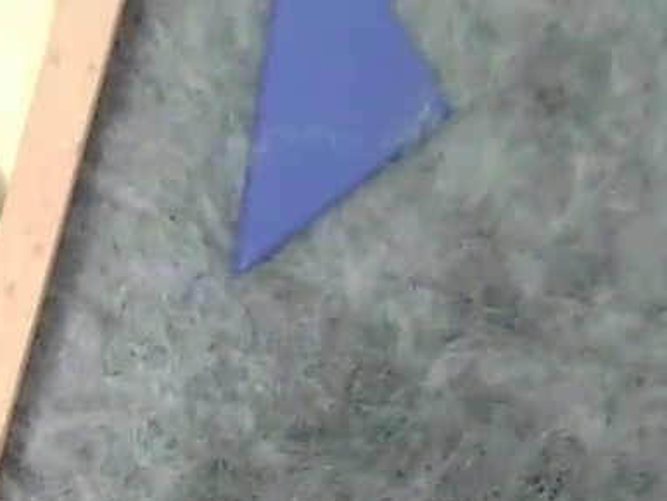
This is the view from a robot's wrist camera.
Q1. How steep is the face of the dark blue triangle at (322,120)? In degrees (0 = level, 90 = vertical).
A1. 1°.

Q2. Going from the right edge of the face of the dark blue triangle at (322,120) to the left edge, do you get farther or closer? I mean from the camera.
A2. Closer.

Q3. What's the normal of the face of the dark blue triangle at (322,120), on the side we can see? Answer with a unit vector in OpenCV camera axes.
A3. (0.29, -0.05, -0.96)

